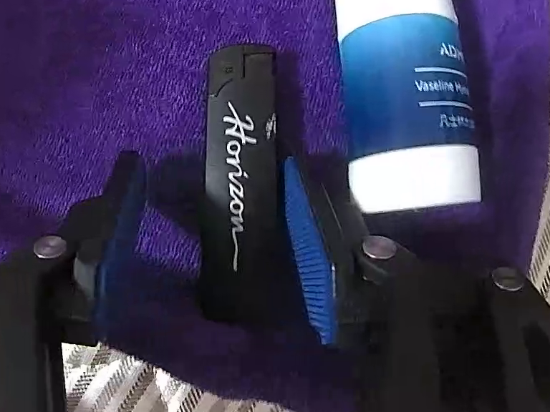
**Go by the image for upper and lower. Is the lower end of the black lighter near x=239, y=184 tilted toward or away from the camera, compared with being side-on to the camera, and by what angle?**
6° toward the camera

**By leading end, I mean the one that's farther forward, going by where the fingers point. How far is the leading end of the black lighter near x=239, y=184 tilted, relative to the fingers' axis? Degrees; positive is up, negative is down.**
53

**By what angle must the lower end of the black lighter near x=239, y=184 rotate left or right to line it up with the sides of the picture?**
turn it 1° right

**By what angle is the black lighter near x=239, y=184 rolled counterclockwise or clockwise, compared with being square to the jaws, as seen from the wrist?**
2° clockwise

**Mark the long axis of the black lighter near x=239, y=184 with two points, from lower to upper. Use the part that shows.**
x=235, y=322 and x=241, y=44

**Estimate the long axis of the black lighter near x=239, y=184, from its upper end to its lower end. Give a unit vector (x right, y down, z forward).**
[0.00, 1.00, -0.04]

